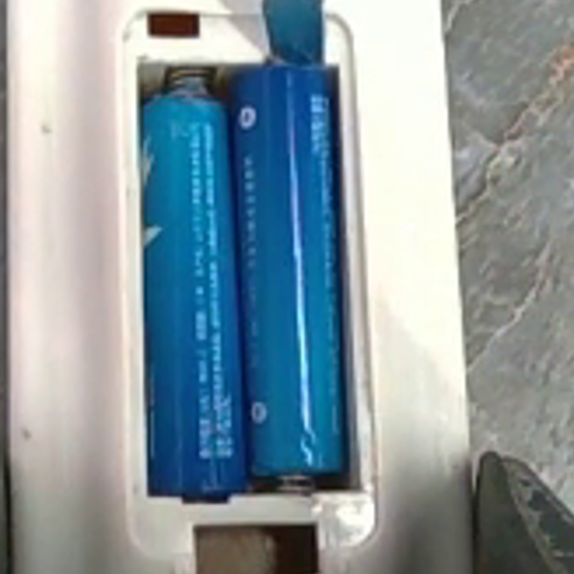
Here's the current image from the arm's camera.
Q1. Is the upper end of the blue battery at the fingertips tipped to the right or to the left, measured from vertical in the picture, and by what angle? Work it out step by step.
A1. Ends: upper column 291, row 64; lower column 296, row 481
Result: 1° left

